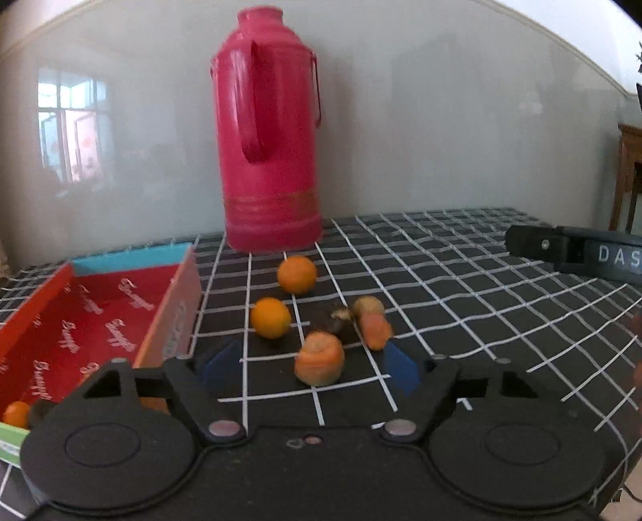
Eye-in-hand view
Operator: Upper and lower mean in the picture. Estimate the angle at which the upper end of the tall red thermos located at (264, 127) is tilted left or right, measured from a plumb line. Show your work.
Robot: Ends: upper (259, 6); lower (275, 252)
Axis, lower to upper (right, down, forward): x=-0.02, y=-0.89, z=-0.46
Up: x=-0.03, y=-0.91, z=-0.41
Result: 0 degrees.
